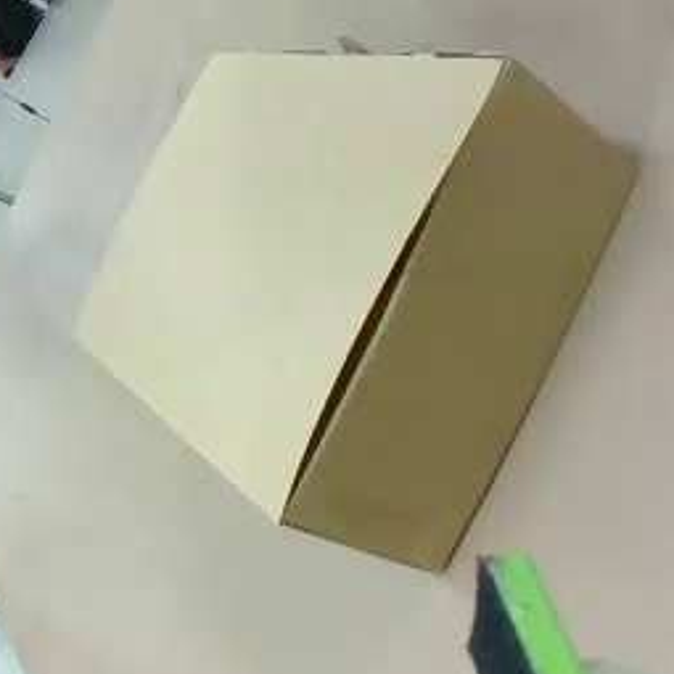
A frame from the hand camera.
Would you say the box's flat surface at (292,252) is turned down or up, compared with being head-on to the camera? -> Up
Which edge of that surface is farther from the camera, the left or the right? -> Left
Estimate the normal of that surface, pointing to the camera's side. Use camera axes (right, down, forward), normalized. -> x=-0.71, y=-0.35, z=-0.61
